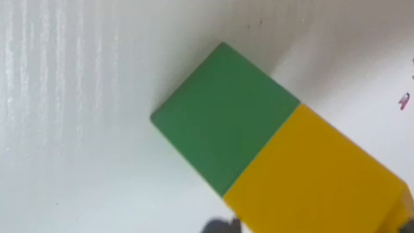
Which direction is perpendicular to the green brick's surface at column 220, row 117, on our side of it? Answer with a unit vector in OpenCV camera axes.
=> (-0.44, -0.46, -0.77)
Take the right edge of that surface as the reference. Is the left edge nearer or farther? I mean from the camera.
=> Farther
